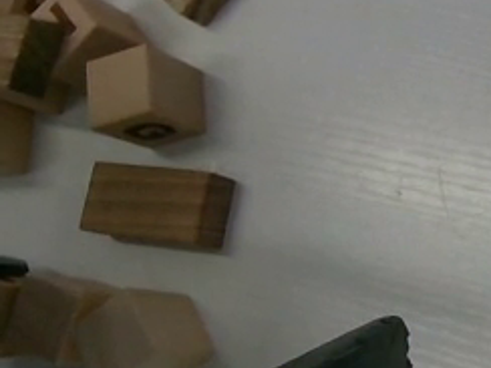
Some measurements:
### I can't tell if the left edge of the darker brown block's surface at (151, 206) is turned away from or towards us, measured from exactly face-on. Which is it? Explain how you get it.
Normal (right, down, forward): (-0.64, -0.20, -0.74)
Result: away

